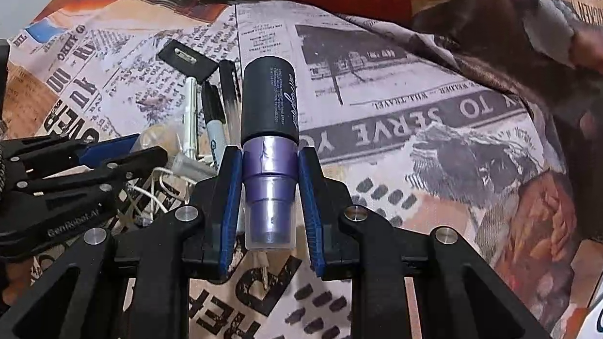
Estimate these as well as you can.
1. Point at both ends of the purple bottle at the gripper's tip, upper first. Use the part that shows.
(268,56) and (270,250)
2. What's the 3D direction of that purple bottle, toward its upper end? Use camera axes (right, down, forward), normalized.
(-0.05, -0.95, 0.30)
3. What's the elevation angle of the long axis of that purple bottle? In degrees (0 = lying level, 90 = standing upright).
4 degrees
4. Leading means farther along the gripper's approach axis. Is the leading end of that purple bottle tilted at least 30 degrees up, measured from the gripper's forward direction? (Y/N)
Y
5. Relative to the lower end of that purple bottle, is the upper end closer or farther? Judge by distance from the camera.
Farther
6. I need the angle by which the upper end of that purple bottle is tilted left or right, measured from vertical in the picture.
0 degrees
